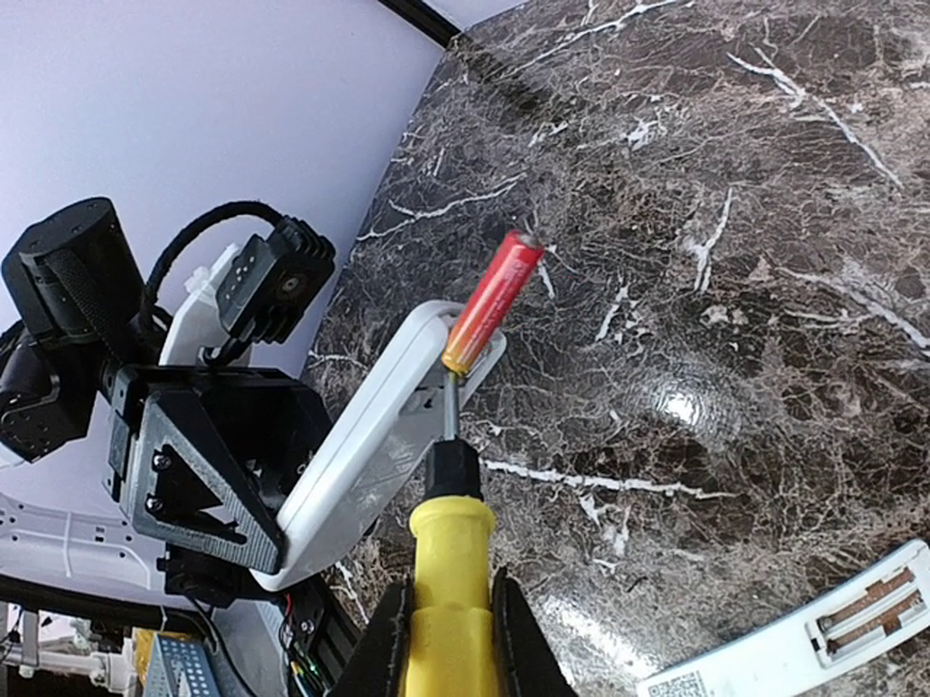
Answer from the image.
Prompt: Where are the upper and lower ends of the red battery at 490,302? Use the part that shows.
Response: 531,235 and 449,369

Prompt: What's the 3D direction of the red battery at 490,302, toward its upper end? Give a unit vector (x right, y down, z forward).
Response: [0.46, -0.75, -0.47]

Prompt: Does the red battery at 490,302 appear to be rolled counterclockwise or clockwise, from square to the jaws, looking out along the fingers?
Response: CW

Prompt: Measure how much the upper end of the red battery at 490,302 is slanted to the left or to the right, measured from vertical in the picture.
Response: right by 31°

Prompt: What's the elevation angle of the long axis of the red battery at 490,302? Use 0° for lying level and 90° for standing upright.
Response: 12°

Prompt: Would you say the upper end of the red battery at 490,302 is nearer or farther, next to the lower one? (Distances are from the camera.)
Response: nearer

